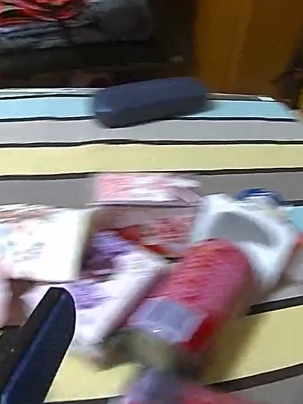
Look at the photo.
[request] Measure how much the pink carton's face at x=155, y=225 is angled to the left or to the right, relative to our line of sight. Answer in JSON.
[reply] {"direction": "right", "degrees": 4}
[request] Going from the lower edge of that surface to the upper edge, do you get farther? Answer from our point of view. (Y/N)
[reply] N
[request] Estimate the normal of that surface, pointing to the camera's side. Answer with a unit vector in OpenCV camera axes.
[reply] [0.05, 0.62, -0.78]
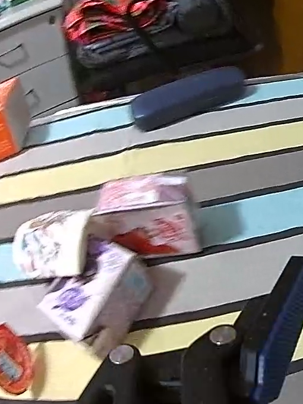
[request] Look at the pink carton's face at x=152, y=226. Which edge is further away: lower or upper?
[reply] the lower edge
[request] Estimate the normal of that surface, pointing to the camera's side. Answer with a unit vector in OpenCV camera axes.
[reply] [-0.14, 0.65, -0.75]
